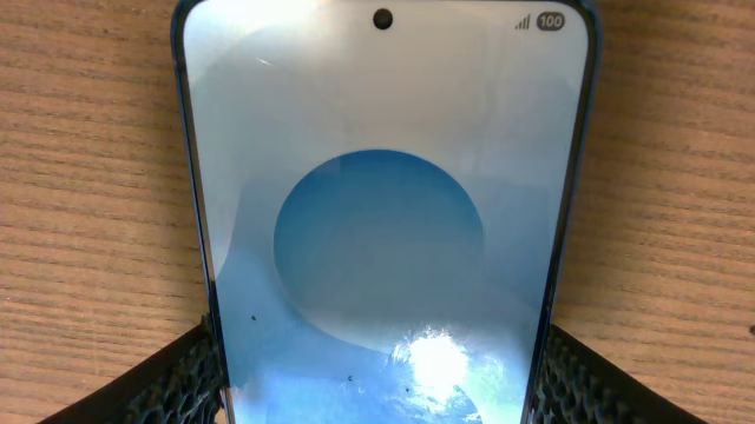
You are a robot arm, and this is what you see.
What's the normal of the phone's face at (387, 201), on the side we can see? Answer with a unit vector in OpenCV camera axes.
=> x=-0.02, y=0.32, z=-0.95
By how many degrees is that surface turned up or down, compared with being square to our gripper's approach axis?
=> Up by 8 degrees
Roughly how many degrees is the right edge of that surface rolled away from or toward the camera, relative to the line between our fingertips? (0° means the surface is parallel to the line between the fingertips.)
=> Toward by 1 degree
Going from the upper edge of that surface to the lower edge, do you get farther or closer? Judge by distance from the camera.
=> Farther
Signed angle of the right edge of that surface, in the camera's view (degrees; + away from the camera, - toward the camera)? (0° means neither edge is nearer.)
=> 0
